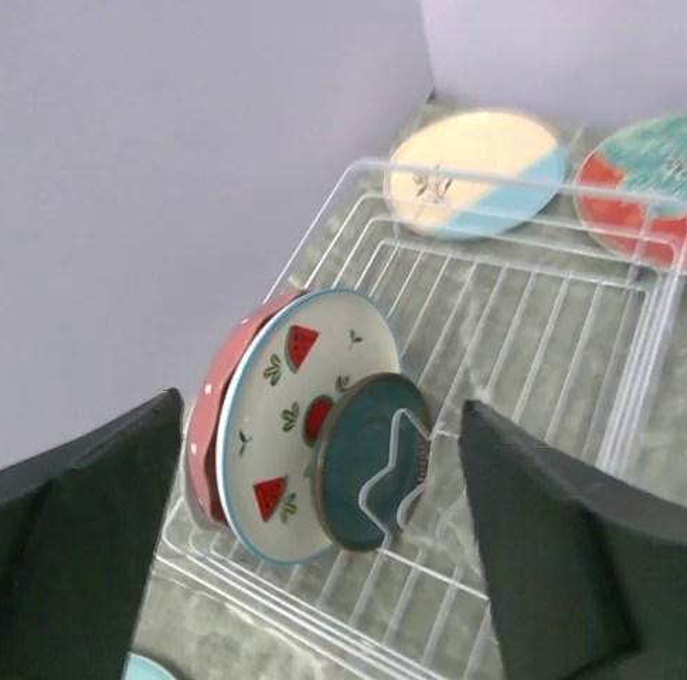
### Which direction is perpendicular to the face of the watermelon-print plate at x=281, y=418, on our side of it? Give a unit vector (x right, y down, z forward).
x=0.80, y=0.14, z=-0.58

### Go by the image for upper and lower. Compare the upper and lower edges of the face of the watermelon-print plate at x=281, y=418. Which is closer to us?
the upper edge

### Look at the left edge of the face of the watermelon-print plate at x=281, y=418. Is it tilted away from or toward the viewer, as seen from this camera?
toward the viewer

